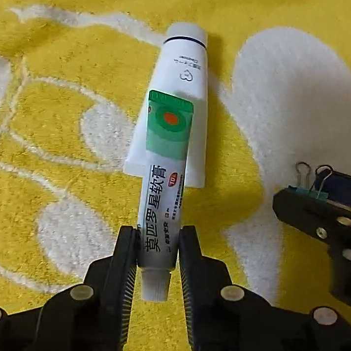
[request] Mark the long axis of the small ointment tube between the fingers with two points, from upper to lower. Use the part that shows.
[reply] <170, 91> and <155, 301>
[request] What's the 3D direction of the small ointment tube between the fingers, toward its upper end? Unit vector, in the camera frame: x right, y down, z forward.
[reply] x=0.06, y=-0.96, z=0.28
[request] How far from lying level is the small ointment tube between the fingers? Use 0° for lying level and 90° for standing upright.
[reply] 1°
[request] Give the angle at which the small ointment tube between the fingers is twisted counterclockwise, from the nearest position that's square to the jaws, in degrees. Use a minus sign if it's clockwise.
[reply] -5
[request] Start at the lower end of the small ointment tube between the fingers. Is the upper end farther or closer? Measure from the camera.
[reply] farther
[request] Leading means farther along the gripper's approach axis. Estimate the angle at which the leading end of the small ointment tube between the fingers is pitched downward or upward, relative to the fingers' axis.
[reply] up by 55°
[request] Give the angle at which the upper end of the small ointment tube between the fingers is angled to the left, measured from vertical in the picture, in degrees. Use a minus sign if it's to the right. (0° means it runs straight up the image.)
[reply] -4
